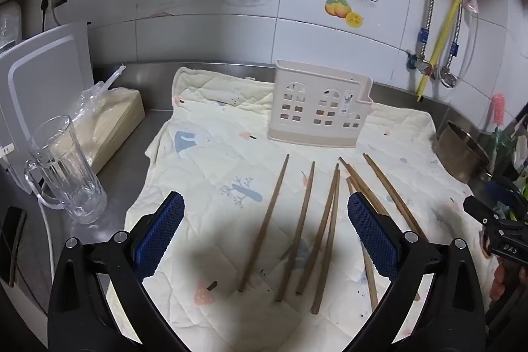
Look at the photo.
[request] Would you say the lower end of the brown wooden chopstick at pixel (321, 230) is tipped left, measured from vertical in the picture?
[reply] yep
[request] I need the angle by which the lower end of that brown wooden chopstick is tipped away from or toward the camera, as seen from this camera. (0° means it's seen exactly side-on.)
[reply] toward the camera by 38°
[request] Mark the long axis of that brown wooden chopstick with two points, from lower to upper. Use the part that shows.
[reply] (298, 294) and (337, 164)
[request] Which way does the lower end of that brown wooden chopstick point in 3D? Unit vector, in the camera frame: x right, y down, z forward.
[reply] (-0.41, 0.63, -0.66)
